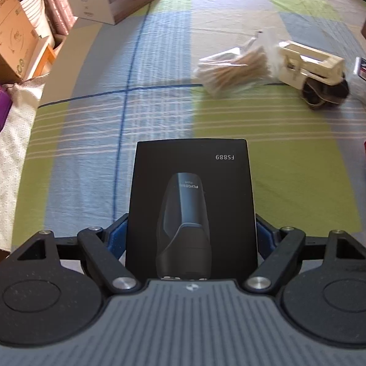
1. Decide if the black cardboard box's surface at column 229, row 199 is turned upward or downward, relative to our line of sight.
up
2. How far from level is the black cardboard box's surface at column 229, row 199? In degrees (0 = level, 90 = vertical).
2°
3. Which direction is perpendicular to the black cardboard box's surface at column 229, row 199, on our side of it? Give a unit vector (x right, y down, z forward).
[-0.07, -0.35, -0.93]
